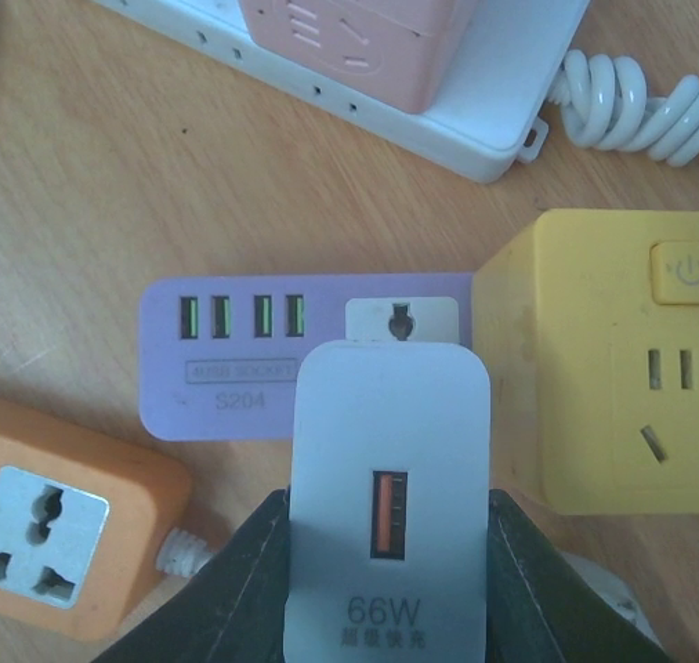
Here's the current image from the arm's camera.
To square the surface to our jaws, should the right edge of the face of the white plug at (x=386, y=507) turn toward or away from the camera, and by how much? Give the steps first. Normal (right, down, forward): x=-0.07, y=-0.05, z=-1.00
Line between the fingertips: x=1.00, y=0.00, z=-0.07
Result: 0°
